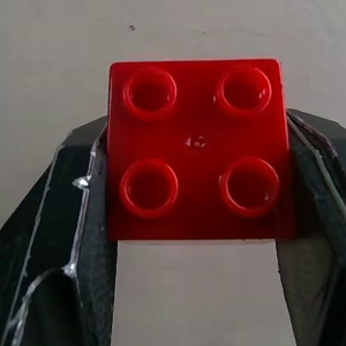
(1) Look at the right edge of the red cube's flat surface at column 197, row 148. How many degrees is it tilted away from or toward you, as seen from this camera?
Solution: 0°
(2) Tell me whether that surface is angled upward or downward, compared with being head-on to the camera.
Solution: up
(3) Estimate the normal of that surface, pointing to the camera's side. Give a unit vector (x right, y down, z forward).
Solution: [-0.05, -0.13, -0.99]
